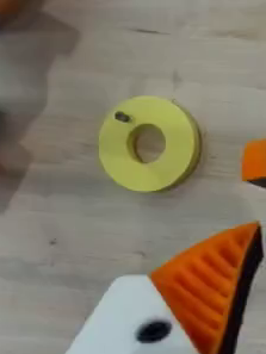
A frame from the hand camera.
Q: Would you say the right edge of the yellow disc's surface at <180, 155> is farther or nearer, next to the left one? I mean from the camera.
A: nearer
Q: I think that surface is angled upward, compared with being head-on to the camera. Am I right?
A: yes
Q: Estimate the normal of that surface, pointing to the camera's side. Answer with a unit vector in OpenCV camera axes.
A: (-0.46, -0.09, -0.88)
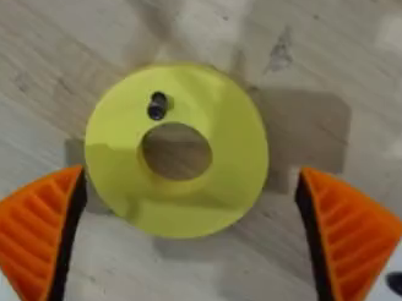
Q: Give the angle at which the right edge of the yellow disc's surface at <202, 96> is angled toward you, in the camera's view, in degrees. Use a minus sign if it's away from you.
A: 4
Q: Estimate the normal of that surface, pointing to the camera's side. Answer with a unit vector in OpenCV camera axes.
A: (-0.07, 0.33, -0.94)
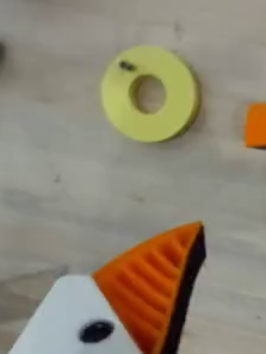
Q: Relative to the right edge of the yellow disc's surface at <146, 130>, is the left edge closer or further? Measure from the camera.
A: further
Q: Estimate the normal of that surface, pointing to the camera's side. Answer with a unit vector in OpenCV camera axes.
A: (-0.42, 0.04, -0.91)
